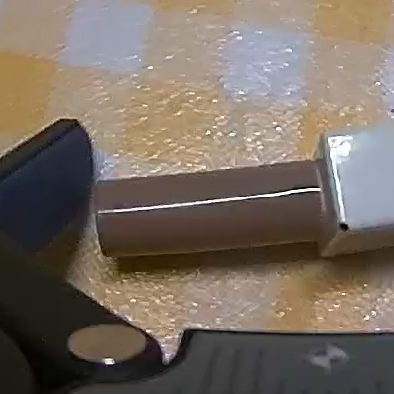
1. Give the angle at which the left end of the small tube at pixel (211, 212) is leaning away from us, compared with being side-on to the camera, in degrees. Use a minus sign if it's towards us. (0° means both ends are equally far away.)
-2
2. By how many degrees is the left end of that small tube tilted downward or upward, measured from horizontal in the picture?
Down by 6 degrees.
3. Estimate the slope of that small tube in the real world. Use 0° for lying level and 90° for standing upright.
3 degrees.
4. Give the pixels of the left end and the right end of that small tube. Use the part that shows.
(96, 221) and (325, 199)
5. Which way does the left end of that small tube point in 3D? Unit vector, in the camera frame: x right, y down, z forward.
(-0.99, 0.10, -0.02)
